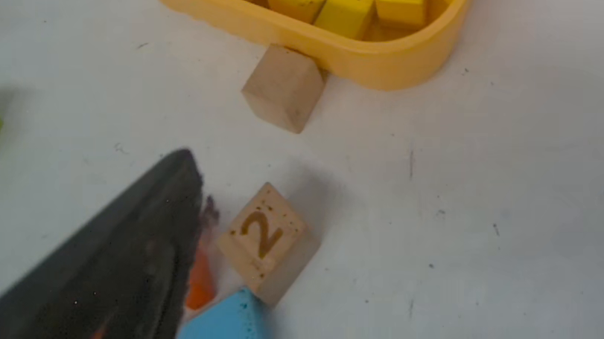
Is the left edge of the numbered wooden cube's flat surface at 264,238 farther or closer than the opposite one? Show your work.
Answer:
Normal (right, down, forward): x=-0.24, y=-0.36, z=-0.90
Result: Farther
